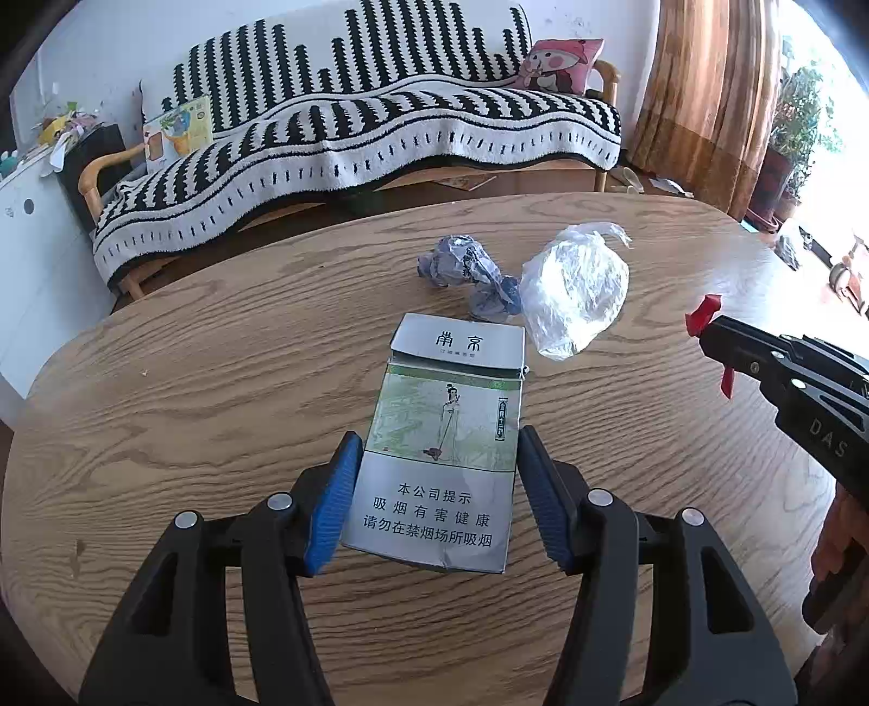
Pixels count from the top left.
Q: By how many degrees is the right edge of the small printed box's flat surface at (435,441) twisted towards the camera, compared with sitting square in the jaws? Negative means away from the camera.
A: 0
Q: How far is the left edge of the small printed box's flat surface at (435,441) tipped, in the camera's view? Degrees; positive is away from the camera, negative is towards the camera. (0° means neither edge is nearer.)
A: 0
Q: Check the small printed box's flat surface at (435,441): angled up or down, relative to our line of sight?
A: up
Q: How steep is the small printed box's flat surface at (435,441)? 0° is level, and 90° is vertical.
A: 5 degrees
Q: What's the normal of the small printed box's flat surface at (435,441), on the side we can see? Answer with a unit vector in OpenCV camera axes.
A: [0.00, -0.55, -0.83]
